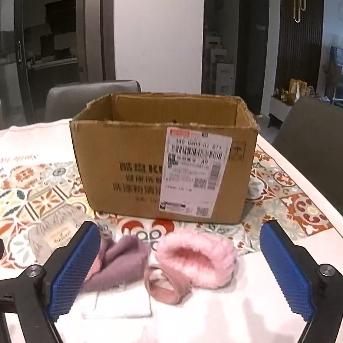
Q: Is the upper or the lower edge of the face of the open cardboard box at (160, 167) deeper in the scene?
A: Lower
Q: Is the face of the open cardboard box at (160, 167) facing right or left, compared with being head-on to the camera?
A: Left
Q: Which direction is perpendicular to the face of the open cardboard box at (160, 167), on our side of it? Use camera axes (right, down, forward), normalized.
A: (-0.14, 0.55, -0.82)
